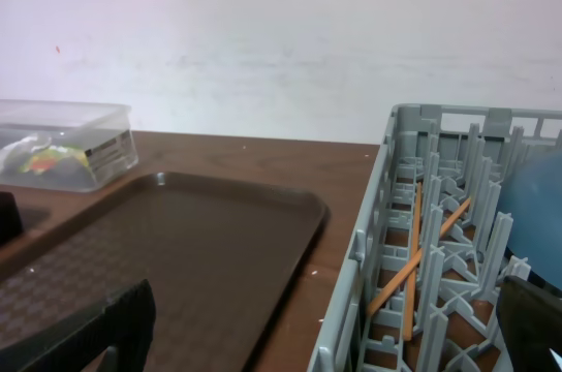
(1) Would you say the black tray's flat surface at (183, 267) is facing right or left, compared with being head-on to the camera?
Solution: left
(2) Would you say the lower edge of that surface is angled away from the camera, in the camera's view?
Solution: no
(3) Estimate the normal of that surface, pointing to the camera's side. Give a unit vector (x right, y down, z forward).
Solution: [-0.09, -0.86, -0.50]
